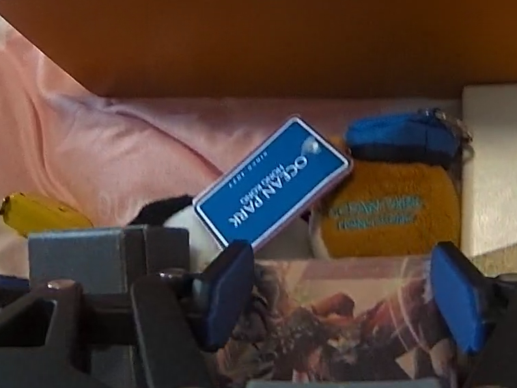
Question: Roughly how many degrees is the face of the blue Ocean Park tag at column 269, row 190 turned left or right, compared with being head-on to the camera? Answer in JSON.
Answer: {"direction": "left", "degrees": 23}

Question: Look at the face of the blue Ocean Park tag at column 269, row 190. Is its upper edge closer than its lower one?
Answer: no

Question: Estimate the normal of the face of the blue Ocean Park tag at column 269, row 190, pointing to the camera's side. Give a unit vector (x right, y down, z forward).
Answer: (-0.36, -0.49, -0.80)

